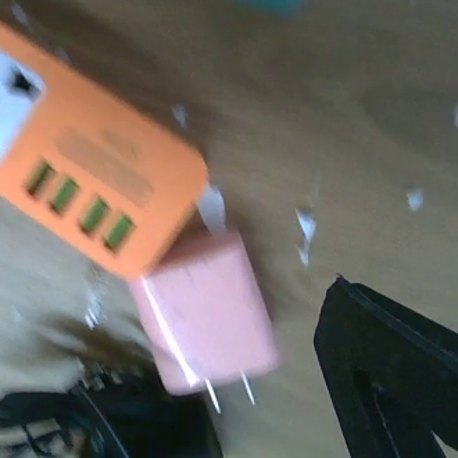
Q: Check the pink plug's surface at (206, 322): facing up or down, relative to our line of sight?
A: Down
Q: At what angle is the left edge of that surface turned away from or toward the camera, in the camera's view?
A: 2° toward
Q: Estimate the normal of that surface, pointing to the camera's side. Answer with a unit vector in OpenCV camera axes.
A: [0.09, 0.24, -0.97]
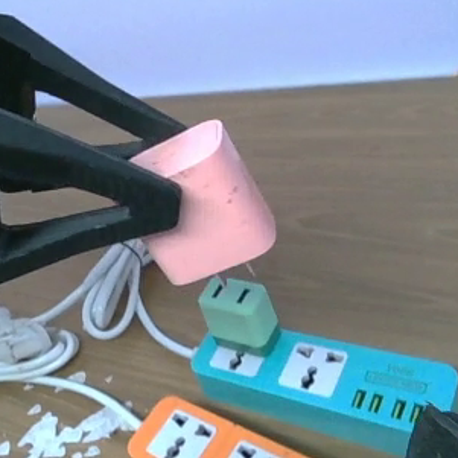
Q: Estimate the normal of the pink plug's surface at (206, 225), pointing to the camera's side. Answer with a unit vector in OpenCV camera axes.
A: [0.00, 0.53, -0.85]
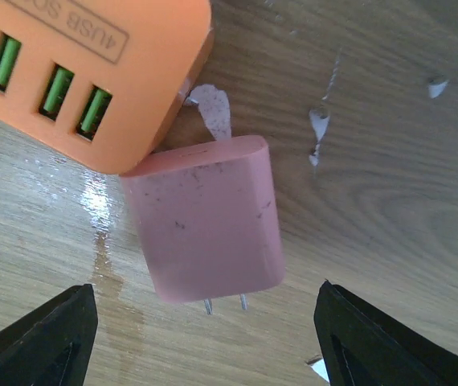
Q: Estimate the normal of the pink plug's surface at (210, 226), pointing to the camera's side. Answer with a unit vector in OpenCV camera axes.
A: [0.04, 0.34, -0.94]
